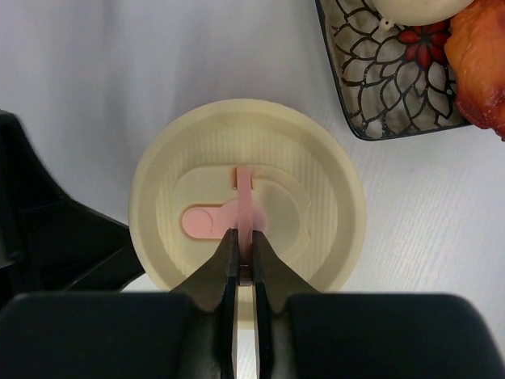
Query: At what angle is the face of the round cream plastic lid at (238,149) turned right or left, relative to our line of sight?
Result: 7 deg left.
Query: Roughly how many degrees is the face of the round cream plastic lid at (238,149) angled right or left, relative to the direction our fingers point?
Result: 6 deg left.
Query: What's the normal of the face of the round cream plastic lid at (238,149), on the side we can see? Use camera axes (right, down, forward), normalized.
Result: x=-0.08, y=0.20, z=-0.98
